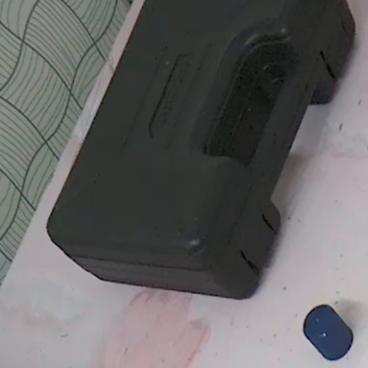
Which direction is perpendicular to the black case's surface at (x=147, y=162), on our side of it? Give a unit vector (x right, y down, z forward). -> (-0.63, -0.59, -0.51)
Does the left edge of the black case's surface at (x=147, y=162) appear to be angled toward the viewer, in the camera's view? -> Nope
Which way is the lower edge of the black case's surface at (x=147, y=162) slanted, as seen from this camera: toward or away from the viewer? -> Toward
